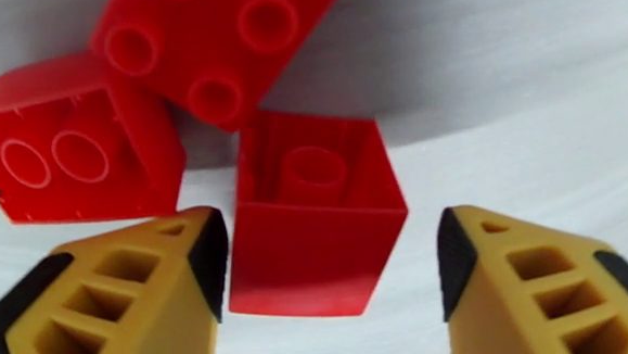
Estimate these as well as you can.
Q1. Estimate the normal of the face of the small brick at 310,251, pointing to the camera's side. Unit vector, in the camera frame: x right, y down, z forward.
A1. [0.09, 0.61, -0.78]

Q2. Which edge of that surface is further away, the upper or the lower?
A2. lower

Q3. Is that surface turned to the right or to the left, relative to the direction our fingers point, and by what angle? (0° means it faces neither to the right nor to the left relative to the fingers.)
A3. right by 5°

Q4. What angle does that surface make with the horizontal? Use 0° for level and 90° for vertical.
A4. 3°

